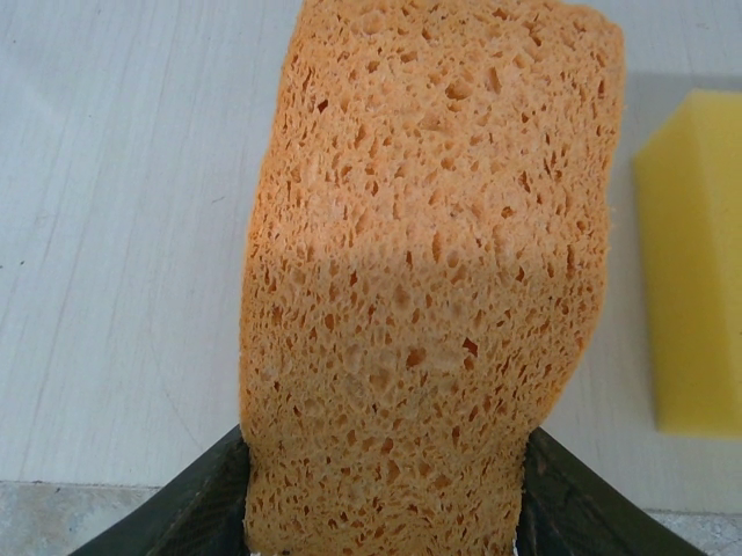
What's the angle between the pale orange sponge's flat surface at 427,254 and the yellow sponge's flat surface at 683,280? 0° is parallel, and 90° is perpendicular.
89 degrees.
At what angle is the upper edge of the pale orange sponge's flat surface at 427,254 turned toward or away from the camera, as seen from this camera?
3 degrees away.
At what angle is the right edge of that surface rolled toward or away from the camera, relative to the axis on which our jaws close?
0 degrees.
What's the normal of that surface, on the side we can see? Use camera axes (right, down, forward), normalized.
(-0.03, 0.00, -1.00)
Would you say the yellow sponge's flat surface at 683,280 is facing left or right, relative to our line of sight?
Left.
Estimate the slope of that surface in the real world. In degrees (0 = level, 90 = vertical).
88 degrees.
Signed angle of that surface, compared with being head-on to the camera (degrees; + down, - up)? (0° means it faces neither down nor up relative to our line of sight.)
-7
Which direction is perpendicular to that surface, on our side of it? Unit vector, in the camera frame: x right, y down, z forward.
(-1.00, -0.07, 0.01)
